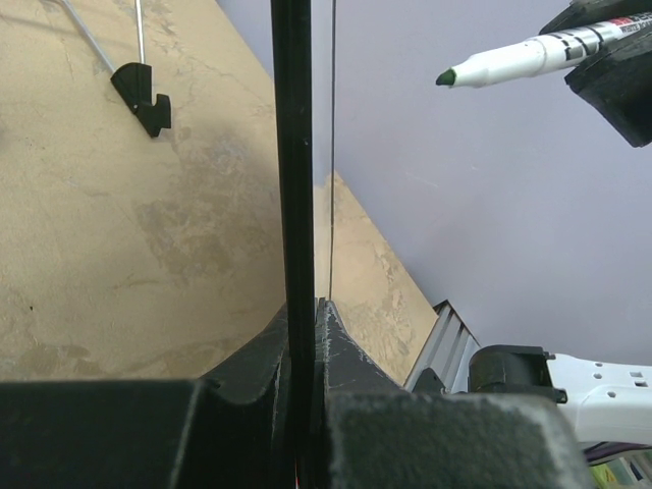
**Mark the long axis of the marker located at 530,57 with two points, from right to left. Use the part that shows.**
651,21 and 436,84

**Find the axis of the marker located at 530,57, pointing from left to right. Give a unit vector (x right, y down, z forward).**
(0.87, -0.36, 0.32)

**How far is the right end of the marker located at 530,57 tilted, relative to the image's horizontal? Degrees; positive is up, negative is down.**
16

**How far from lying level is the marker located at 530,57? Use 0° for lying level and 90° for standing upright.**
39°

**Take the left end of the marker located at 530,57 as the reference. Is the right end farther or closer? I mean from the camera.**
farther

